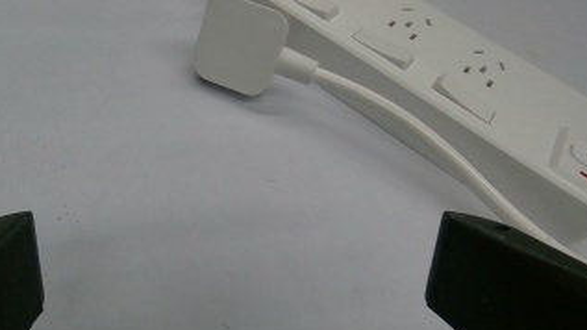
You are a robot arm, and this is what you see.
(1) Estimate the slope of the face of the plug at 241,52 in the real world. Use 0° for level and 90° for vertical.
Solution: 64 deg
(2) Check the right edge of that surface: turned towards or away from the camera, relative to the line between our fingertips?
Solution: Towards
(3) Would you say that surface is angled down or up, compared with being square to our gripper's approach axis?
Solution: Down
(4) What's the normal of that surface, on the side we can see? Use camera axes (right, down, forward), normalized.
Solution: [-0.04, 0.31, -0.95]
